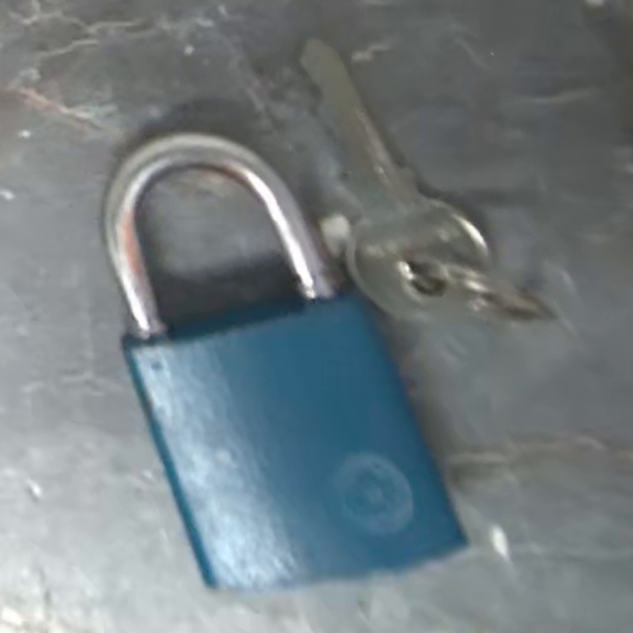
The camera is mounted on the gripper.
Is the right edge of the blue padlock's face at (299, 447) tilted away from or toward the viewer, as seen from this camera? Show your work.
Normal (right, down, forward): [0.18, 0.17, -0.97]
Result: away
